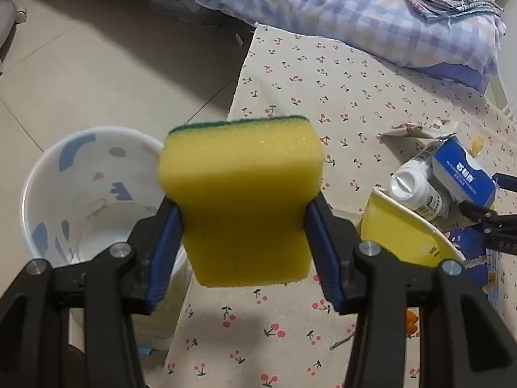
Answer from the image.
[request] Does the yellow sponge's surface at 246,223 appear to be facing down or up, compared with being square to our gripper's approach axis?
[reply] down
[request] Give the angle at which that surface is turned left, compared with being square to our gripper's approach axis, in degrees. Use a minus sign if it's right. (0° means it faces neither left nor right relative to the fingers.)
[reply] 1
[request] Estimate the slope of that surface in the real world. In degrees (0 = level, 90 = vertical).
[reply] 66°
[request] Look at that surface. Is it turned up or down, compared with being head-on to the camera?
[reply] down
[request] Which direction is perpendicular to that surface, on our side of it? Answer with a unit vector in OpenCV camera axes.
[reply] (0.04, 0.66, -0.75)
